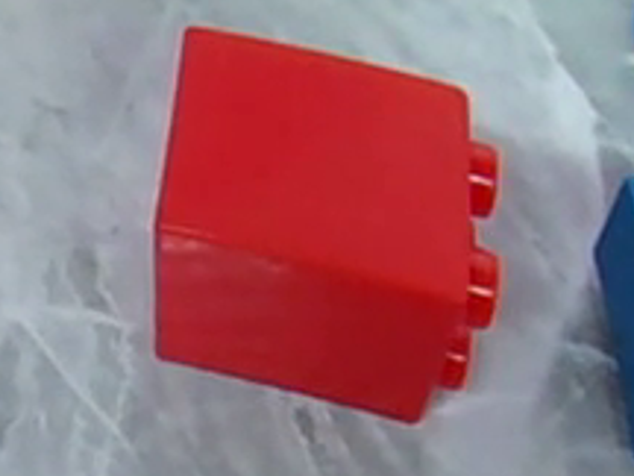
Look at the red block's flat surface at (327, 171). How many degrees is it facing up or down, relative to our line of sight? up by 35 degrees
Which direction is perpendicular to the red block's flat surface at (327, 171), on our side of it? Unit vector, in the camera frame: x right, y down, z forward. (0.13, -0.53, -0.84)
